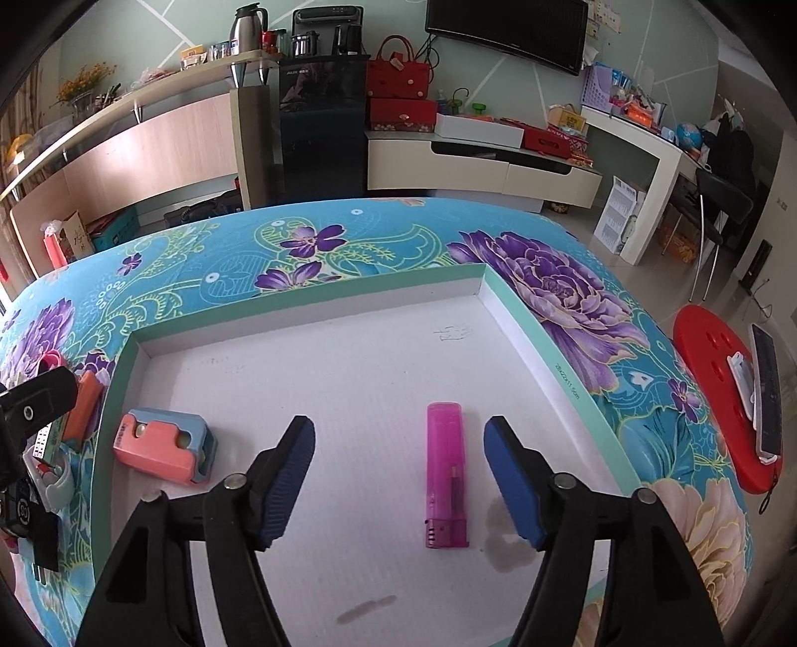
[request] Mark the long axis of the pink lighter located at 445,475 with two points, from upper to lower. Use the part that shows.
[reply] 443,401 and 446,548
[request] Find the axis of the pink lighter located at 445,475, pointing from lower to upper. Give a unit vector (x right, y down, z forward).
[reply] [0.04, -0.70, 0.71]
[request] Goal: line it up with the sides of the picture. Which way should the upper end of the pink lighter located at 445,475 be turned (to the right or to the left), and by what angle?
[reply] turn it 1° to the right
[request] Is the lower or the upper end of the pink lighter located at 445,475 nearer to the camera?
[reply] the lower end
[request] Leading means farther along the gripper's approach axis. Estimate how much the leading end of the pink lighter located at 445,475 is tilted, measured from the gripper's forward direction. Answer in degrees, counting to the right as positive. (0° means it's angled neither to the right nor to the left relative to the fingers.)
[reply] 3
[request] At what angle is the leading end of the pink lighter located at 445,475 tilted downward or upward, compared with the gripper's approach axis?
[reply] 33° upward
